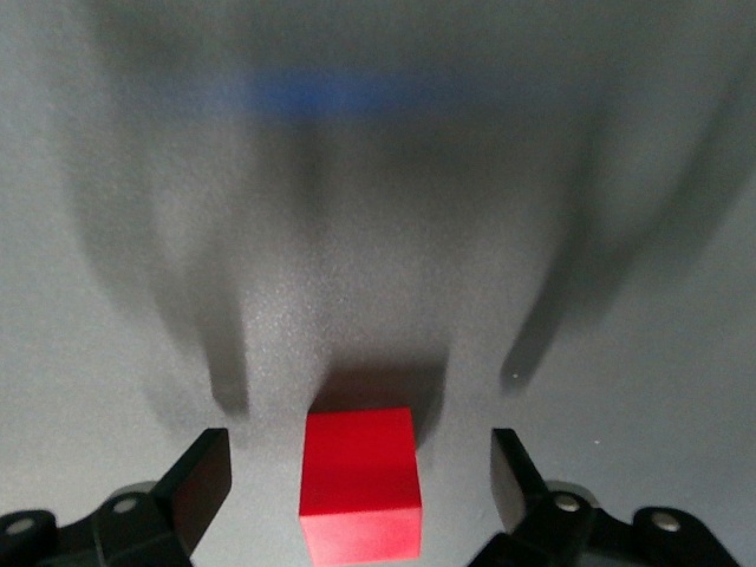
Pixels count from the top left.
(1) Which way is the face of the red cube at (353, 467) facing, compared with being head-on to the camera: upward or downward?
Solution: Up
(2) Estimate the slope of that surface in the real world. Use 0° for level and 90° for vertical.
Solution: 86 degrees
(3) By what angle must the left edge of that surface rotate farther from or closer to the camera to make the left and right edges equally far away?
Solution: Turn it 6 degrees closer to the camera
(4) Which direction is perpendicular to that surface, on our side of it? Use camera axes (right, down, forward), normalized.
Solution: (-0.05, -0.79, -0.61)
